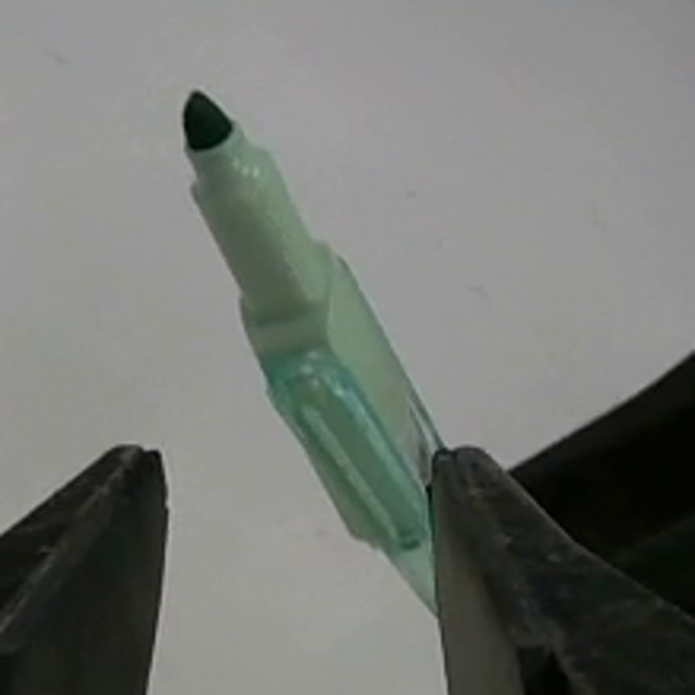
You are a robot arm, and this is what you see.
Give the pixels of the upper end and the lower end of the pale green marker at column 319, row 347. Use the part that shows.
column 192, row 95 and column 446, row 600
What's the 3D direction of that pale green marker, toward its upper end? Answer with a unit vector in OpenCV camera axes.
(-0.38, -0.77, -0.51)
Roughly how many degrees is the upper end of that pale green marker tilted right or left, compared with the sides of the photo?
left by 27°
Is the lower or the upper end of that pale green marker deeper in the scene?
the lower end
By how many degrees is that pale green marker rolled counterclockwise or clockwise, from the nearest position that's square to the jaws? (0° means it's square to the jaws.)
counterclockwise by 23°
